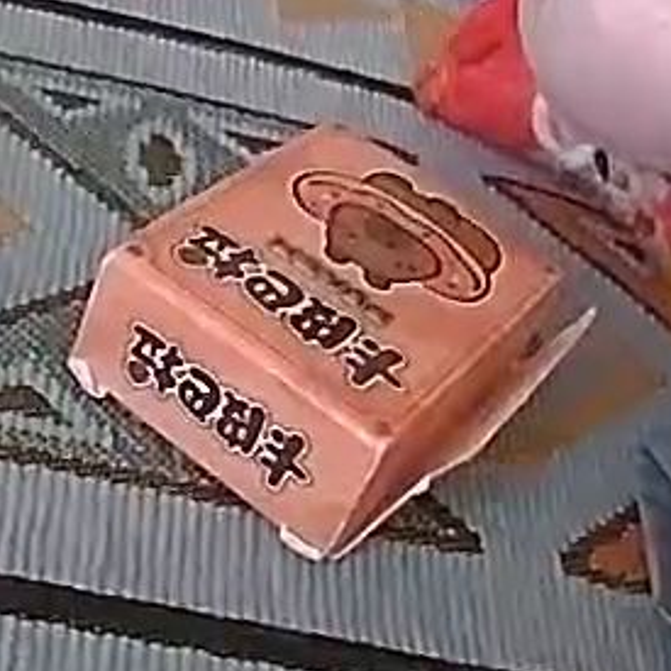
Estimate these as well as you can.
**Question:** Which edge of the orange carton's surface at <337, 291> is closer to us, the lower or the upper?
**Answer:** Lower.

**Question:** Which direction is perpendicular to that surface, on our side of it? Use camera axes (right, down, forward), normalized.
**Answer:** [0.35, -0.72, -0.59]

